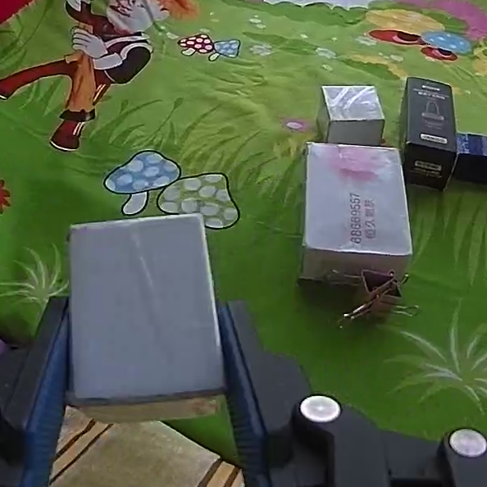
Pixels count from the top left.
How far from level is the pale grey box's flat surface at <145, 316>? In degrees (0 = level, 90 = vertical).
10 degrees

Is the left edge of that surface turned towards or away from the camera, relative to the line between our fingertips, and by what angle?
away by 6 degrees

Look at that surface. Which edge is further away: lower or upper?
upper

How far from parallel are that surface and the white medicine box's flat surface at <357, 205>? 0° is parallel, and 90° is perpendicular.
9 degrees

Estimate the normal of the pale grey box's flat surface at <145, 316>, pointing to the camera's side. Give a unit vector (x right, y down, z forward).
x=0.05, y=-0.44, z=-0.90

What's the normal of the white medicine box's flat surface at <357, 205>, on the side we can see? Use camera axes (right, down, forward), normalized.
x=-0.01, y=-0.57, z=-0.82

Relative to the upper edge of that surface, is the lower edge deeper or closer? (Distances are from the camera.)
closer

